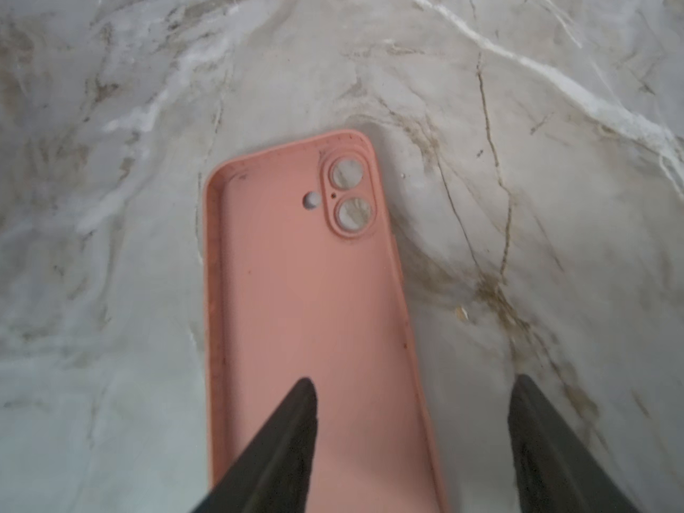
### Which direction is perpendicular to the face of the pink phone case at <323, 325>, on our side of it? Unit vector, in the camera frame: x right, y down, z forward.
x=-0.24, y=-0.18, z=-0.95

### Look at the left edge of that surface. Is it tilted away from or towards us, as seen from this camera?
away from us

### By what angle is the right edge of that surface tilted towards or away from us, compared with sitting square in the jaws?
3° towards us

